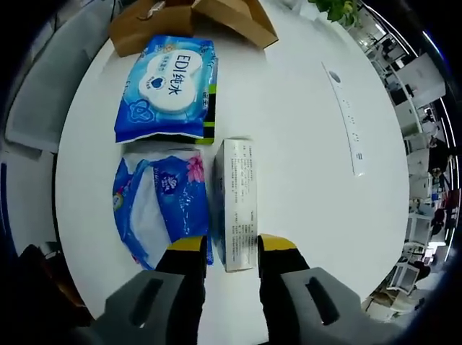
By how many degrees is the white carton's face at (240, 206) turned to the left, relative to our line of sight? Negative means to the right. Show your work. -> Normal (right, down, forward): (0.21, -0.12, -0.97)
Result: -16
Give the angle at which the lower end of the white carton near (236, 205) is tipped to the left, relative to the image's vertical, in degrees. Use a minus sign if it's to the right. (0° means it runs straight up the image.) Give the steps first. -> Ends: lower (236, 271); upper (234, 138)
Result: -1
